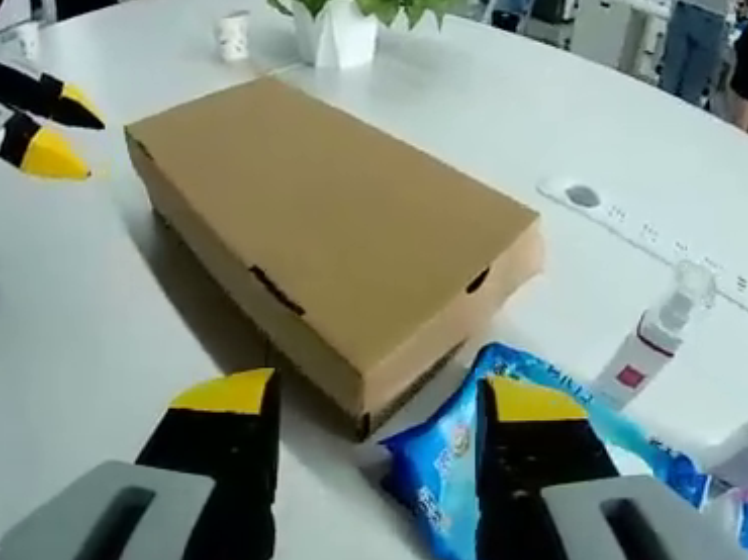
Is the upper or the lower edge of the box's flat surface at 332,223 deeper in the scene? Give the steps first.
Normal (right, down, forward): [0.04, -0.66, -0.75]
Result: Upper
